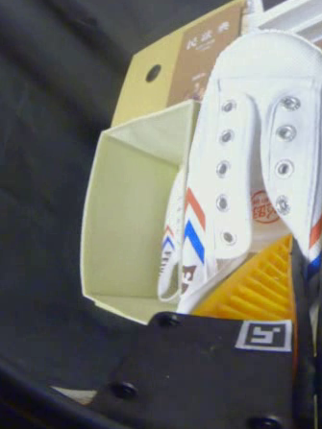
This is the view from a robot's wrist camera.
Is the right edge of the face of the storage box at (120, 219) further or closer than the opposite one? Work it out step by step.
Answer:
Normal (right, down, forward): (0.61, -0.05, -0.79)
Result: further
